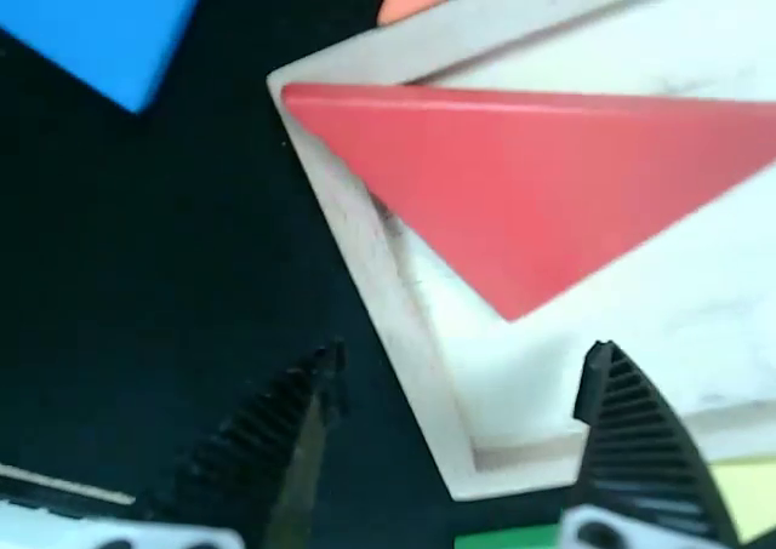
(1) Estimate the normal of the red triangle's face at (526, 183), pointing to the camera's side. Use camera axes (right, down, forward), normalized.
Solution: [-0.03, 0.55, -0.83]
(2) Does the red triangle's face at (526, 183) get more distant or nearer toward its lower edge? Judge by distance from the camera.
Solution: More distant.
